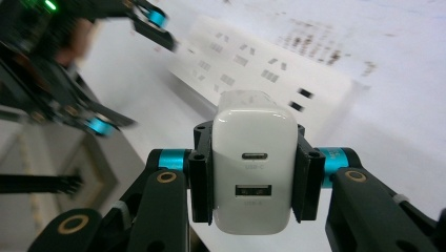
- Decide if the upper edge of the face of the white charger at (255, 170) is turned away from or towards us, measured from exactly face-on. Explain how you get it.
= Normal (right, down, forward): [-0.01, 0.26, -0.97]
Result: towards
